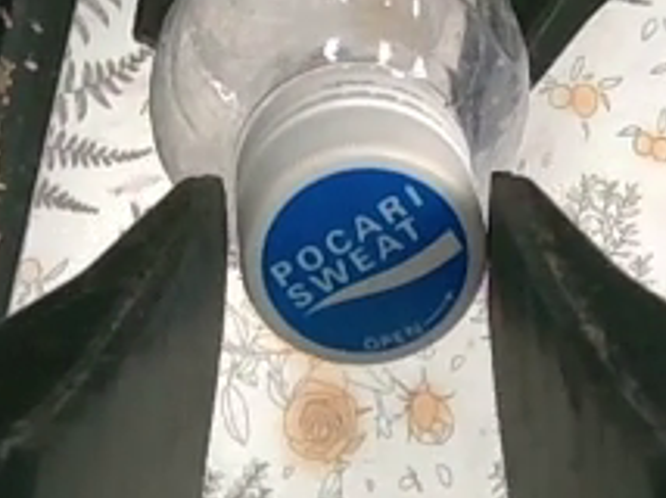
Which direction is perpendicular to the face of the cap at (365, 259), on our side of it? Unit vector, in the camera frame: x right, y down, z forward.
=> (0.04, 0.50, -0.87)
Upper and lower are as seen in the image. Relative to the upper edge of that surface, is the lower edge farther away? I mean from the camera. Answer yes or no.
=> yes
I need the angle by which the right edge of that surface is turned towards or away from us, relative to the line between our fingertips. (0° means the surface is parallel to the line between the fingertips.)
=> 4° away
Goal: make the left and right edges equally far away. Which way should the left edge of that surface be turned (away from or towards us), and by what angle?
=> turn it 4° away from us
